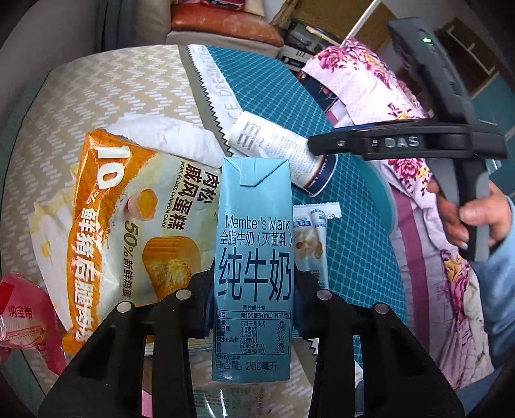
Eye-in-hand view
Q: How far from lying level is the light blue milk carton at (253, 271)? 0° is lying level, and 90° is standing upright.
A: 6 degrees.
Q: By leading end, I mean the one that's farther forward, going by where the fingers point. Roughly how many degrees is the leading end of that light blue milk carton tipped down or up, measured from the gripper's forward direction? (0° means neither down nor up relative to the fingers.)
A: 56 degrees up.
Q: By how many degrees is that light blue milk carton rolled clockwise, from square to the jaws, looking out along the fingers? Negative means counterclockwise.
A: 1
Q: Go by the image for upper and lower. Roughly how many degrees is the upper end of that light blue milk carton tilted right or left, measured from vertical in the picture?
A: 1 degree right.
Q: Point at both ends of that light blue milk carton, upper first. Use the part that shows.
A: (255, 157) and (250, 383)
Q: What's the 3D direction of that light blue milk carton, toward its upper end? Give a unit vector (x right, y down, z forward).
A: [0.01, -0.95, 0.32]
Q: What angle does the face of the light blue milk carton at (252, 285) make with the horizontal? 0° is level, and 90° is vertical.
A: 20 degrees.
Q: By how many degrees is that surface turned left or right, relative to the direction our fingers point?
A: 2 degrees right.
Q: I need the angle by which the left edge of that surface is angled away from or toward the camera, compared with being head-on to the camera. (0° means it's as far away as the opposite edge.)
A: 3 degrees toward the camera.
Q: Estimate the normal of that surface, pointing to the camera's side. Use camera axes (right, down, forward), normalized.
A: [0.07, -0.31, -0.95]
